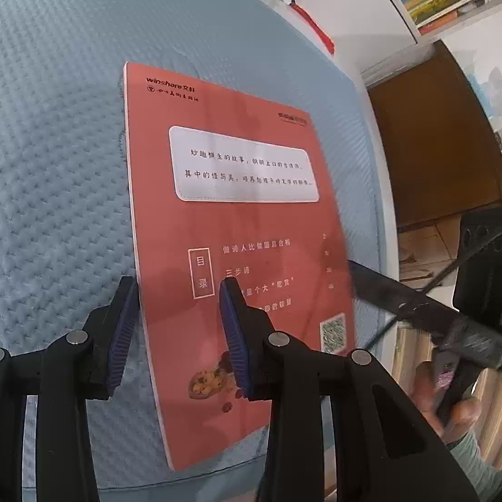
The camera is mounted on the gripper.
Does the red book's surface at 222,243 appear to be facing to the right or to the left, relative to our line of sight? right
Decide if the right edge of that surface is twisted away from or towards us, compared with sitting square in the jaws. away
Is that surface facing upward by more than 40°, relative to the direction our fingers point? no
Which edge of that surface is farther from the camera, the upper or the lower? upper
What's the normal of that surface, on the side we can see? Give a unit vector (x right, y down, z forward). (0.68, -0.12, -0.73)
